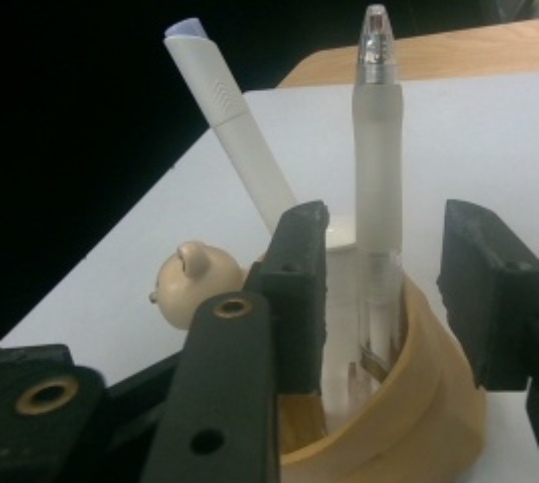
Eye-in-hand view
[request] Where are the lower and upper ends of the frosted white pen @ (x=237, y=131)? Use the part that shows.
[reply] (x=287, y=224) and (x=180, y=22)
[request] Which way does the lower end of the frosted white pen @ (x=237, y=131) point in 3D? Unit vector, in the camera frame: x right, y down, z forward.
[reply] [0.47, 0.86, 0.21]
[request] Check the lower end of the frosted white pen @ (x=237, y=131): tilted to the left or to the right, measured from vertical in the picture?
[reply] To the right.
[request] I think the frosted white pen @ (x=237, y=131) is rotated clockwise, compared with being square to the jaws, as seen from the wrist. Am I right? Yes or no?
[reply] No.
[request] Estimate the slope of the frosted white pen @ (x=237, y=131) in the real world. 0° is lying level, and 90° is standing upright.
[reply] 65 degrees.
